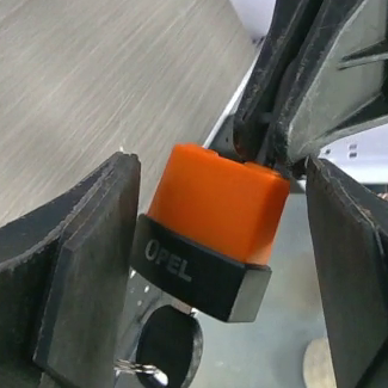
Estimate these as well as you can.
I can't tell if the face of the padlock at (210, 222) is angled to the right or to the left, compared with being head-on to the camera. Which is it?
to the left

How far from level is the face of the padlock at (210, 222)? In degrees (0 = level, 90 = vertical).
73 degrees

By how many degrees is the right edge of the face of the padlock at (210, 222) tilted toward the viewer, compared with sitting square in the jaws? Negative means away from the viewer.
19

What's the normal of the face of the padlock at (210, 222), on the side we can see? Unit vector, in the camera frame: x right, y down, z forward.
[-0.39, -0.14, -0.91]

